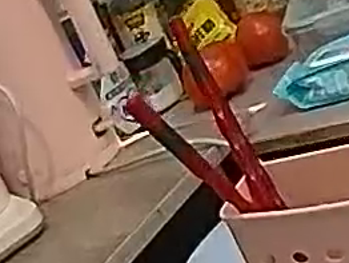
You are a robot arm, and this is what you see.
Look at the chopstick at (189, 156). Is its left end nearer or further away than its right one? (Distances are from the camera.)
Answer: nearer
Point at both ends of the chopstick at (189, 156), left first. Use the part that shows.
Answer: (126, 98) and (253, 214)
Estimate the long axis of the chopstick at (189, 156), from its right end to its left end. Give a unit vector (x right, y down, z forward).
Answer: x=-0.68, y=-0.62, z=-0.40
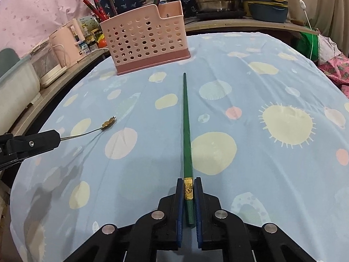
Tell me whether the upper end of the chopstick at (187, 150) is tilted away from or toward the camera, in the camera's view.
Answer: away from the camera
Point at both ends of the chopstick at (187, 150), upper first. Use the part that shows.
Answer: (184, 72) and (190, 228)
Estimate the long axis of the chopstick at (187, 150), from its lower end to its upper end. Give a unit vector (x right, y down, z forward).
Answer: x=0.03, y=-0.66, z=0.75
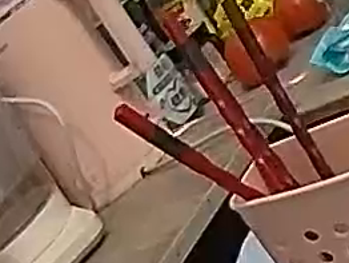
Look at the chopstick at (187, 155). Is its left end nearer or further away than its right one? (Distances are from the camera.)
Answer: nearer
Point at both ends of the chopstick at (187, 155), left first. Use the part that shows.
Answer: (115, 108) and (260, 202)
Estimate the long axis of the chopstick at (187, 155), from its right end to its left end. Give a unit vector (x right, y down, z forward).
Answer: x=-0.81, y=-0.51, z=-0.29
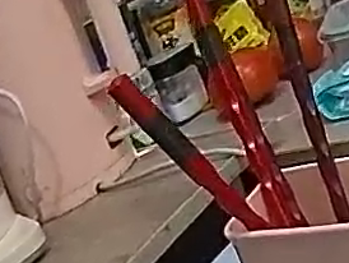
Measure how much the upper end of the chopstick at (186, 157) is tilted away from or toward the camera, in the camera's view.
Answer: toward the camera by 23°
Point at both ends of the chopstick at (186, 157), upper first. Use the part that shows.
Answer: (109, 77) and (266, 235)
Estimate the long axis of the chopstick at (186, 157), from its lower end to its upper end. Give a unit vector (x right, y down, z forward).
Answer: x=-0.67, y=-0.65, z=-0.35
